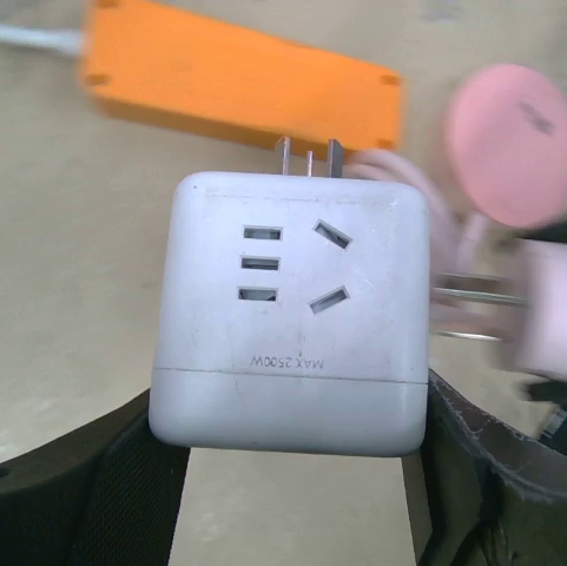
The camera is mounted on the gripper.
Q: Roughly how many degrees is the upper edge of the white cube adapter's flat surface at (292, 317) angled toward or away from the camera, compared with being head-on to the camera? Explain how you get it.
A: Normal (right, down, forward): (-0.06, -0.19, -0.98)
Result: 7 degrees away
